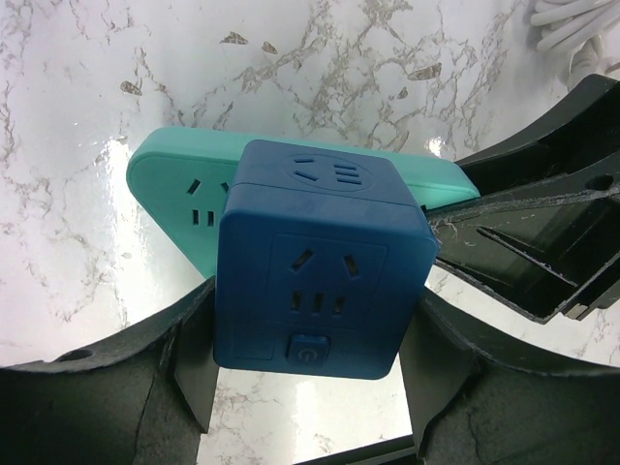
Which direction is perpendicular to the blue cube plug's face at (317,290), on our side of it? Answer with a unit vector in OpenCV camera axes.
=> x=0.04, y=0.48, z=-0.87
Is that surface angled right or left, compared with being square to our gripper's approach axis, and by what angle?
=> right by 3°
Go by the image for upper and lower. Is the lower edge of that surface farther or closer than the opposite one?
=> farther
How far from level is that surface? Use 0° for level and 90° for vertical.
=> 20°
